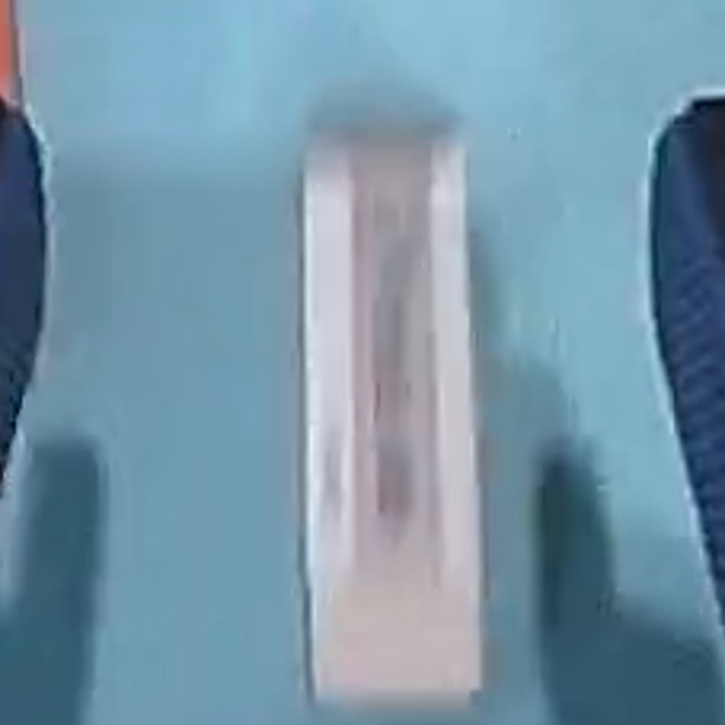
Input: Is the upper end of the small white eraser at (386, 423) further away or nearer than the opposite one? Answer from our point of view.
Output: further away
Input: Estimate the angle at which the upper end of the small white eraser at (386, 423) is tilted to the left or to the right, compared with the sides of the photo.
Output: to the left by 1 degree
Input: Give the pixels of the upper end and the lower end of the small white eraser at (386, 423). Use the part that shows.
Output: (381, 133) and (392, 710)
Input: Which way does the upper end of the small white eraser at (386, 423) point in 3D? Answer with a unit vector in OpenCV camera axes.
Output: x=-0.01, y=-0.93, z=0.37
